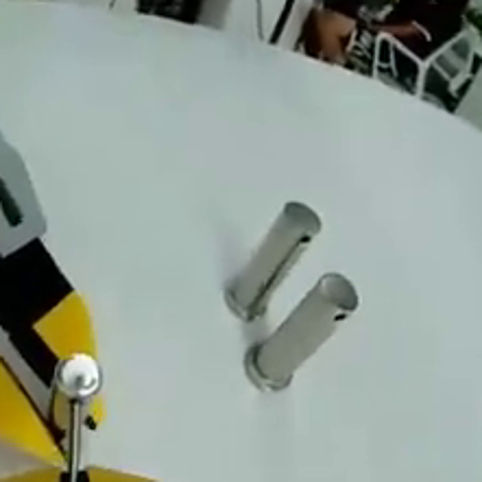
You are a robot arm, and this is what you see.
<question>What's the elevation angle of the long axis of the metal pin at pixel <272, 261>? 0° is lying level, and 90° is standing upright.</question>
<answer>89 degrees</answer>
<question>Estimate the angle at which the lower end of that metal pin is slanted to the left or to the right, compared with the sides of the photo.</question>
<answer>34 degrees to the left</answer>
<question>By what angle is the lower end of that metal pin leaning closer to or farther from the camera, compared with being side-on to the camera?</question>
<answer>39 degrees farther from the camera</answer>
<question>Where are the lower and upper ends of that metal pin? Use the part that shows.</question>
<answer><234, 313> and <307, 207></answer>
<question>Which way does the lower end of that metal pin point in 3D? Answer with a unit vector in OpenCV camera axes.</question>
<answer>[-0.41, 0.67, 0.61]</answer>
